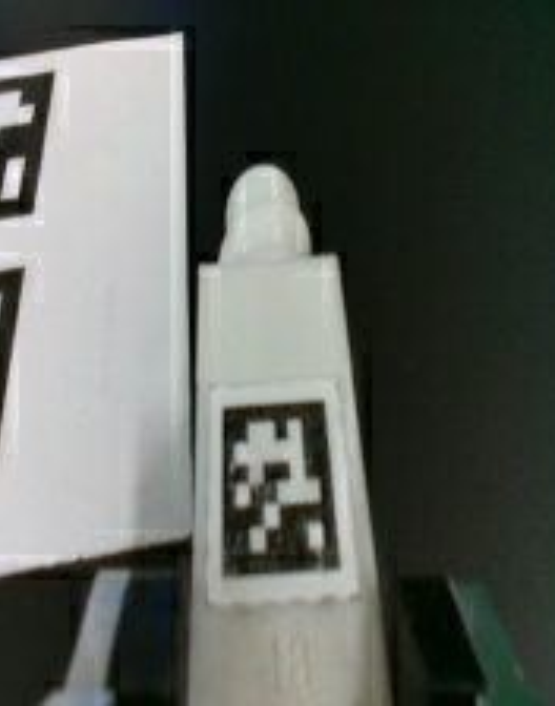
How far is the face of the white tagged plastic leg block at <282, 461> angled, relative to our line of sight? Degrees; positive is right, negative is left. 2
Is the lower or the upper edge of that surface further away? the upper edge
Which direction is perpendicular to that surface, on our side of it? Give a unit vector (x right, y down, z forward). (0.01, -0.63, -0.77)
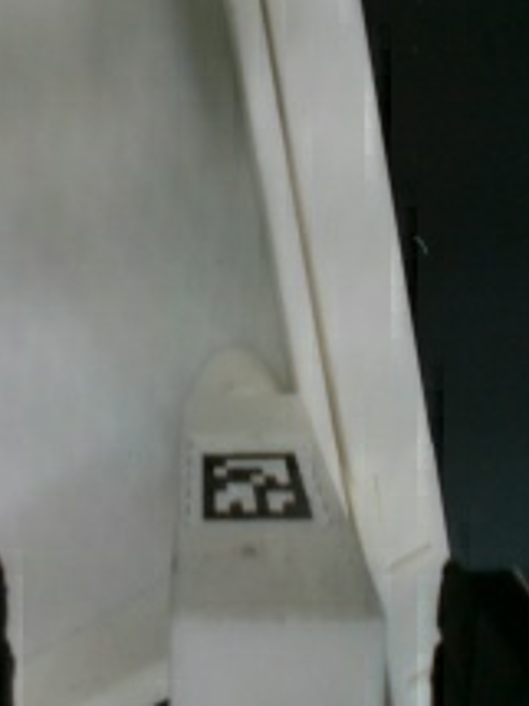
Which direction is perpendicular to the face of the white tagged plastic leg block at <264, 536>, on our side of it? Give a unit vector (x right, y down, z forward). (0.00, -0.98, -0.21)
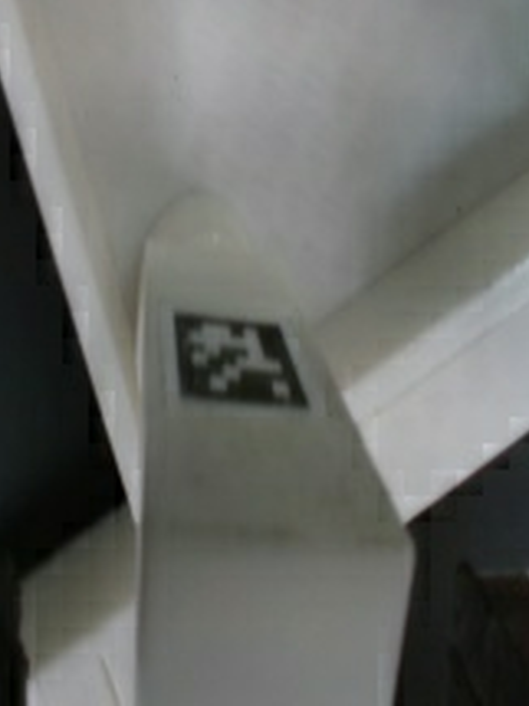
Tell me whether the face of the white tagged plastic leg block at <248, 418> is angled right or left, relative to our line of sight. right
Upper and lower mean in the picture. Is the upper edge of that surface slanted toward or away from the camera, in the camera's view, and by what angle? away from the camera by 65°
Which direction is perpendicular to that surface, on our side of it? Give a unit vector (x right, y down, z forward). (0.14, -0.92, -0.36)
